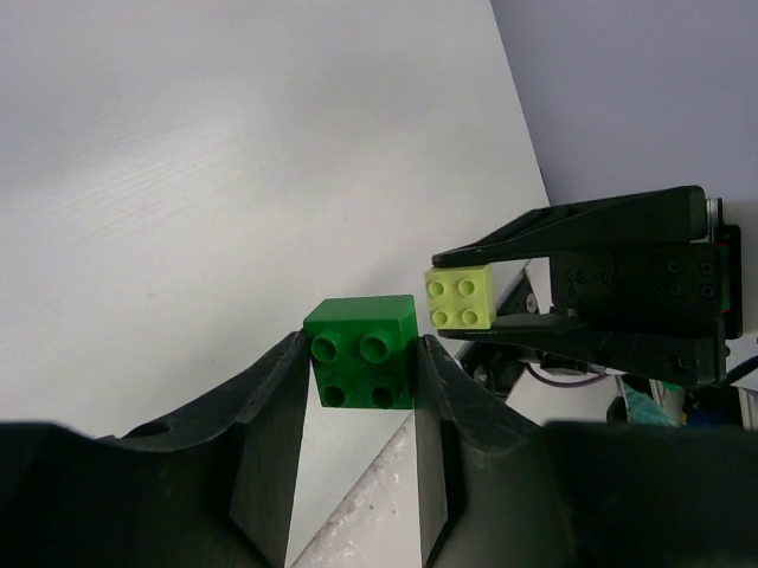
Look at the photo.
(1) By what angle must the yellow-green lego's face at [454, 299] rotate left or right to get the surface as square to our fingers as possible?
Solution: Turn it 22° right.
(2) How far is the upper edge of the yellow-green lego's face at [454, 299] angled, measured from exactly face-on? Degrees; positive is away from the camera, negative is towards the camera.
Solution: -15
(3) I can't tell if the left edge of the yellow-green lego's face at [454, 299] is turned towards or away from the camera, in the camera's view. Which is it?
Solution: Away from the camera.
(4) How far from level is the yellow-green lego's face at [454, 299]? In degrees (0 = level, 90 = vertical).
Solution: 65°.
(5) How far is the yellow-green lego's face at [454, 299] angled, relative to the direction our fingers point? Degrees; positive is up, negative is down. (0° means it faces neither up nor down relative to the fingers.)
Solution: 36
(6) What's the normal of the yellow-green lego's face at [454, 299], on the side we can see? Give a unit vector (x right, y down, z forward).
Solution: [-0.31, 0.23, -0.92]
